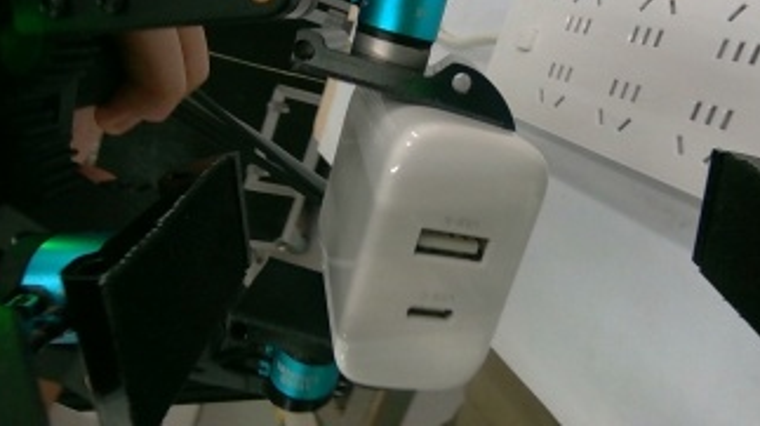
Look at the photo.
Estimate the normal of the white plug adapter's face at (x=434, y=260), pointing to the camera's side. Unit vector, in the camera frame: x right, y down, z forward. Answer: (0.11, 0.44, -0.89)
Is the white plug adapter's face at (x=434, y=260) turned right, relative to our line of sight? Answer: yes
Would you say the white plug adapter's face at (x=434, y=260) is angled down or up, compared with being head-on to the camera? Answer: down
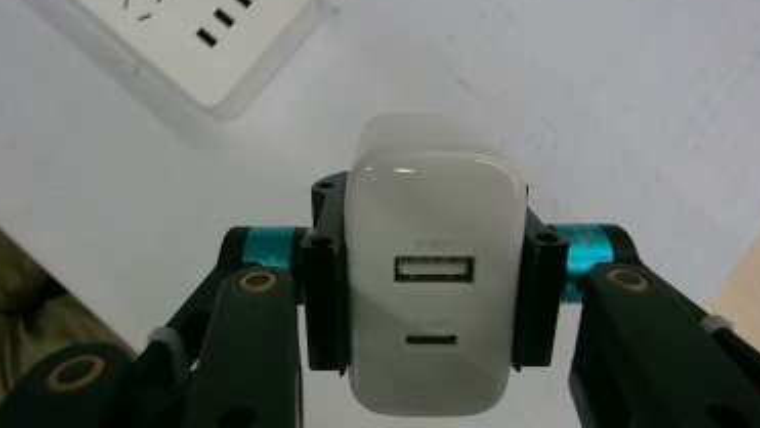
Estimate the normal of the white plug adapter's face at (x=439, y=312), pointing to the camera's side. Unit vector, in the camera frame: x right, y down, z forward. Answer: (-0.01, 0.31, -0.95)
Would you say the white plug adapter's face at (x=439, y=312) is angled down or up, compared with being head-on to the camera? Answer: down
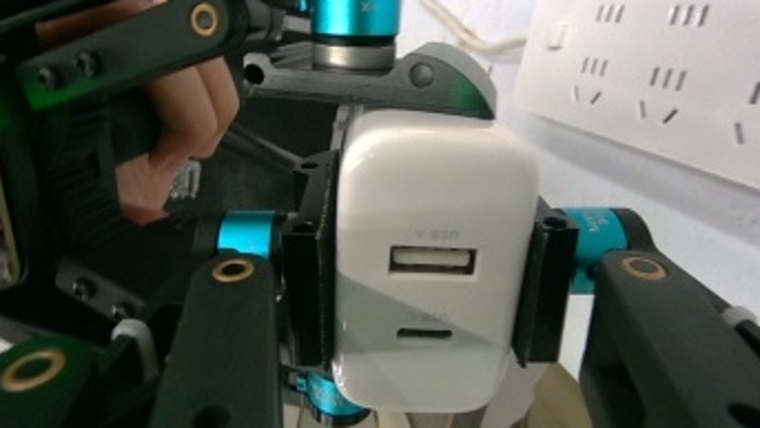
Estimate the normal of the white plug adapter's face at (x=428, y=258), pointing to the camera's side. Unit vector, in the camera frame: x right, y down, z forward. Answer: (-0.03, 0.46, -0.89)
